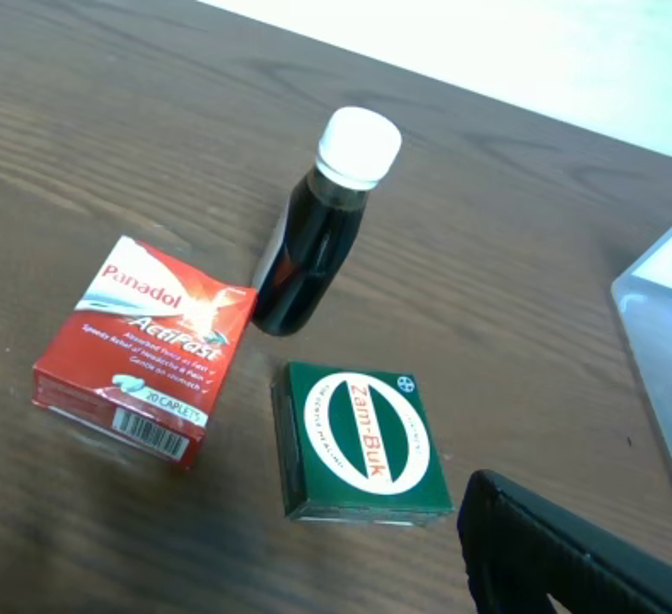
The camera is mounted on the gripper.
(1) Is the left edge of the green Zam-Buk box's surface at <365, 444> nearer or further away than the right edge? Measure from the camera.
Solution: nearer
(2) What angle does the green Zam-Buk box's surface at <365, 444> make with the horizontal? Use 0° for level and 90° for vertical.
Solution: 1 degree
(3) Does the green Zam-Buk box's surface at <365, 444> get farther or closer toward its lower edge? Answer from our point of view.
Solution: closer
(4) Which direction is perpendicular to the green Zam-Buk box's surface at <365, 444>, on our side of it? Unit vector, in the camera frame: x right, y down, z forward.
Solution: [0.39, -0.61, -0.68]
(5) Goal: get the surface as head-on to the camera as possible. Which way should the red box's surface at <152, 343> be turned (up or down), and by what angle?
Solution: turn it down by 35 degrees
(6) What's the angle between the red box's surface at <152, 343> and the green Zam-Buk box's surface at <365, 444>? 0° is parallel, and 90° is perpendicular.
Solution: 1 degree
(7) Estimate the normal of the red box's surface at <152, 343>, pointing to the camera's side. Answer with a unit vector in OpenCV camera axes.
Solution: [0.40, -0.62, -0.67]
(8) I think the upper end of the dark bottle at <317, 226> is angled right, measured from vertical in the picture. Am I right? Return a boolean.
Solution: true
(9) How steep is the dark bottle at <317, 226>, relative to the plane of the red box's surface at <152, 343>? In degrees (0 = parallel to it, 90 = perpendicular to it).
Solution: 80 degrees
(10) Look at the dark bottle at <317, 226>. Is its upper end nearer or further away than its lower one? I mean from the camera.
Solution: nearer
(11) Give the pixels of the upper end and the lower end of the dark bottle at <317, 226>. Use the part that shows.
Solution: <372, 112> and <266, 332>
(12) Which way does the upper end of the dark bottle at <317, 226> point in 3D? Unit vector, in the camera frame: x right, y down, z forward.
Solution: [0.41, -0.73, -0.54]
